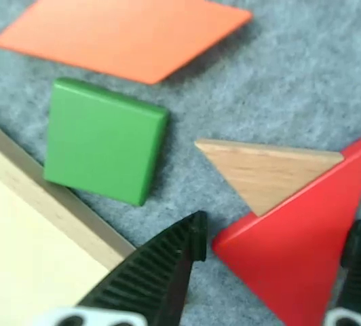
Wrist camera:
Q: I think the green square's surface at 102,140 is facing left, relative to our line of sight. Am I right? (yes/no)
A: yes
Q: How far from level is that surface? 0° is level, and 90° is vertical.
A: 1 degree
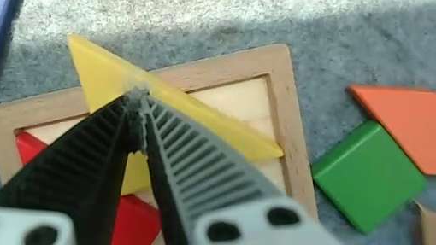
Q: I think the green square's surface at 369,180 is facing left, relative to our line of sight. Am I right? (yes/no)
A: no
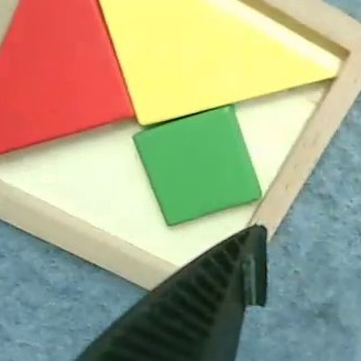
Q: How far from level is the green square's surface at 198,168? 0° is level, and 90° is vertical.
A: 0 degrees
